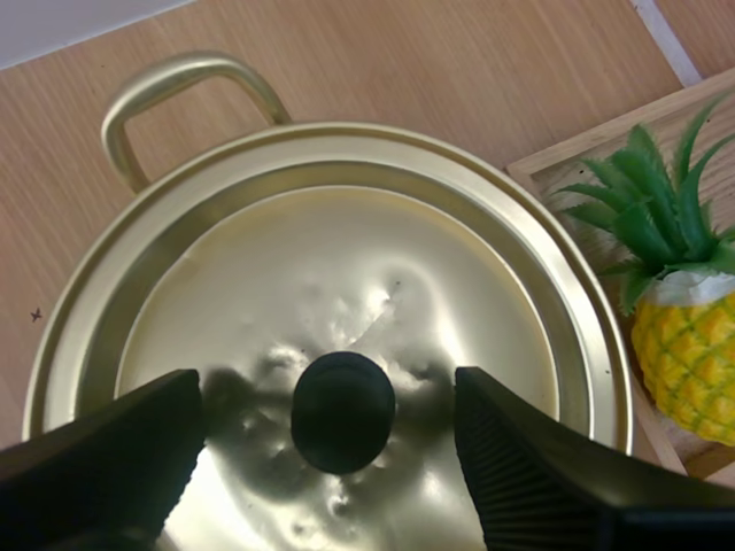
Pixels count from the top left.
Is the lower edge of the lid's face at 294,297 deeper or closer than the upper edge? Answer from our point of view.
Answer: Closer
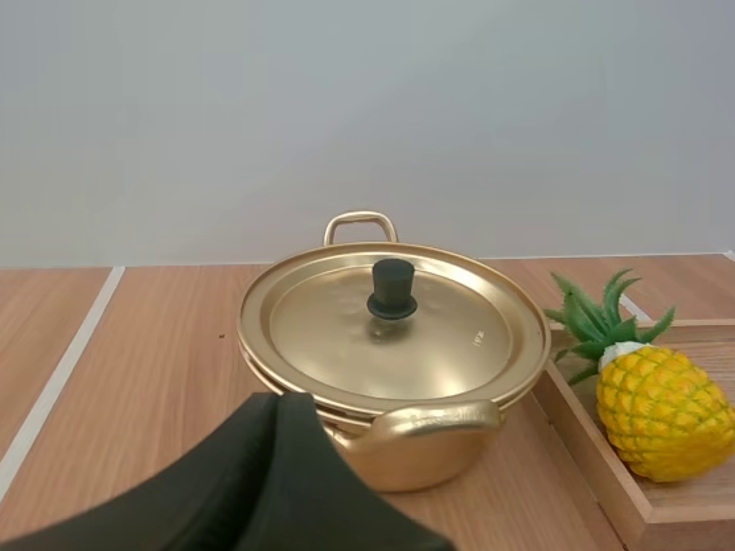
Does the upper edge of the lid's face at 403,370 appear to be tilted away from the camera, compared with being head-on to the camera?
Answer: Yes
